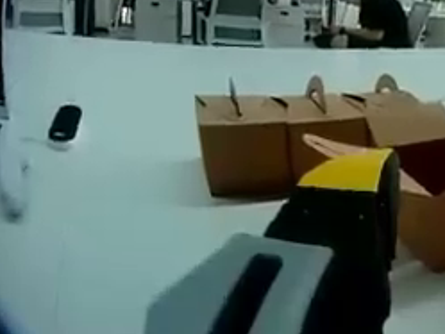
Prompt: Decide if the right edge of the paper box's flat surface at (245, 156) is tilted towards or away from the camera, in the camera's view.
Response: Away

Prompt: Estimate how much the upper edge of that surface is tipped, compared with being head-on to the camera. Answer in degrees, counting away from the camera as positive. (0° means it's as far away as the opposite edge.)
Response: -26

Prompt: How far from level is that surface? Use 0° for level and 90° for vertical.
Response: 90 deg

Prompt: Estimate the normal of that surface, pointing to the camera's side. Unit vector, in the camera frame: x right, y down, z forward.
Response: [0.10, 0.46, -0.88]

